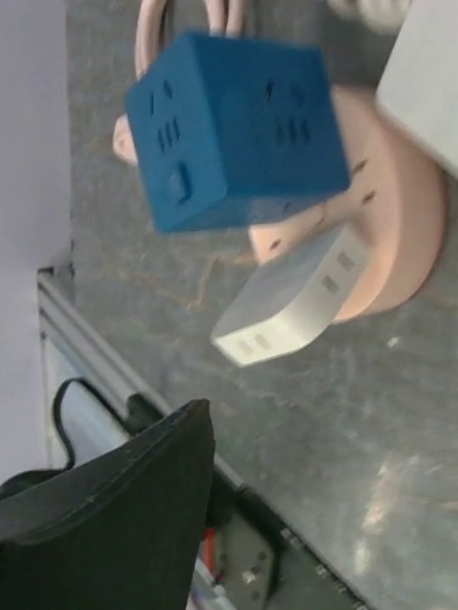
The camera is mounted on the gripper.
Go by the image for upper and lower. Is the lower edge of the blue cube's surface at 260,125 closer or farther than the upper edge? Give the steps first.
Normal (right, down, forward): (0.47, -0.14, -0.87)
Result: Closer
